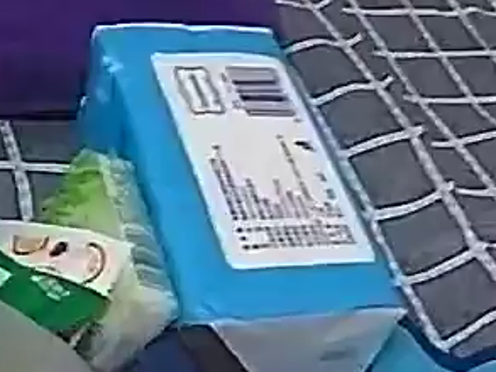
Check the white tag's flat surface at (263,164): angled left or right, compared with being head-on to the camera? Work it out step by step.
Normal (right, down, forward): (0.34, -0.69, -0.65)
Result: right
